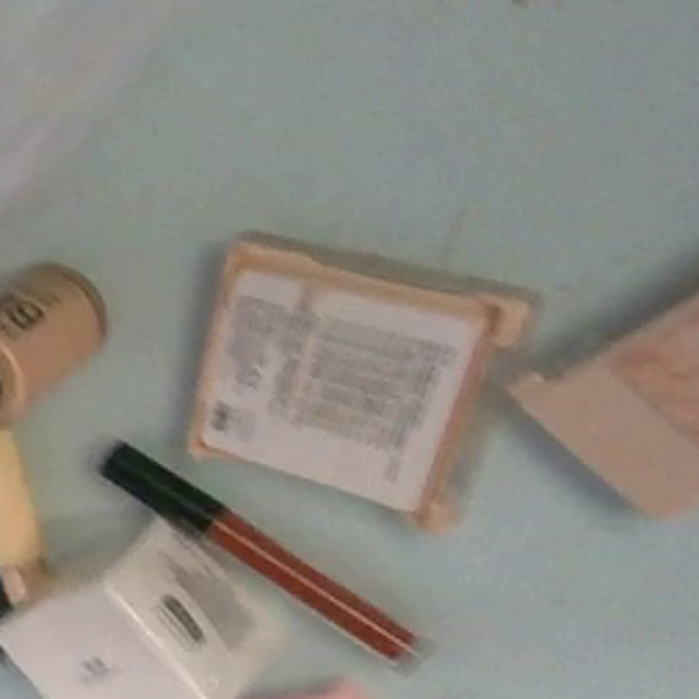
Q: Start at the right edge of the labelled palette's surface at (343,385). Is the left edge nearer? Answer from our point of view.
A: no
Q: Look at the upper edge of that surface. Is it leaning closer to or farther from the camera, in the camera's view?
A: closer
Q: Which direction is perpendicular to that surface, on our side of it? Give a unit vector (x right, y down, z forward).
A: x=-0.31, y=0.39, z=-0.87
